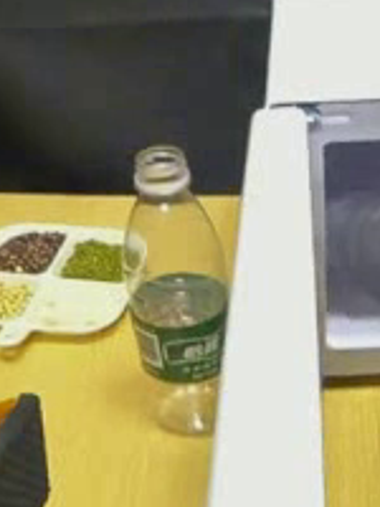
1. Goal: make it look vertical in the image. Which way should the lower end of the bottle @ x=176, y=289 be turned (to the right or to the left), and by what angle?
turn it 6 deg to the left
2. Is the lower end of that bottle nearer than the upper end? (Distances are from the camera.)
no
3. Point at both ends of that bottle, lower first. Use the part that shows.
x=193, y=433 and x=162, y=145
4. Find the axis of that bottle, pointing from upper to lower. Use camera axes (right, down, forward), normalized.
(0.07, 0.91, 0.40)
